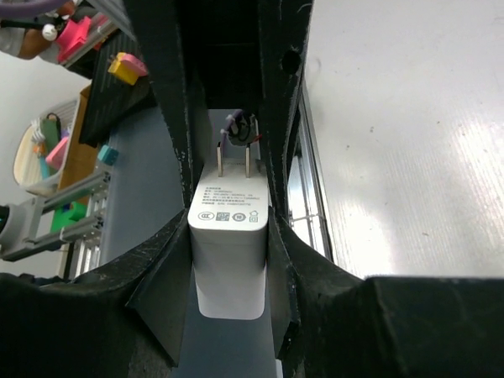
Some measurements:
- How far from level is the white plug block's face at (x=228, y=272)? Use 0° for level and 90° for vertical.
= 64°
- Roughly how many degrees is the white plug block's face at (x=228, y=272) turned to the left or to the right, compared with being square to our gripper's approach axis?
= to the left by 4°
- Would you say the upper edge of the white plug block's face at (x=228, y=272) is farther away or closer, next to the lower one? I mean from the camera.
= closer
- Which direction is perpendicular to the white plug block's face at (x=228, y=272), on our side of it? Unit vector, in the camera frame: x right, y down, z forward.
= x=-0.06, y=0.60, z=-0.80
